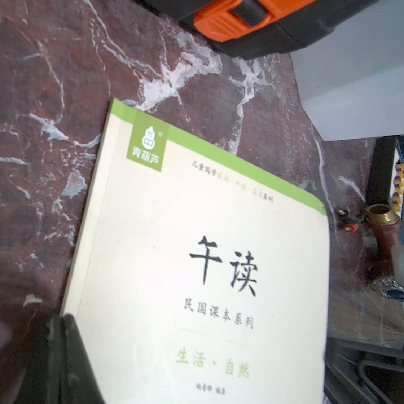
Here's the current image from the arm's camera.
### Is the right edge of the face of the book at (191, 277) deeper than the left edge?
yes

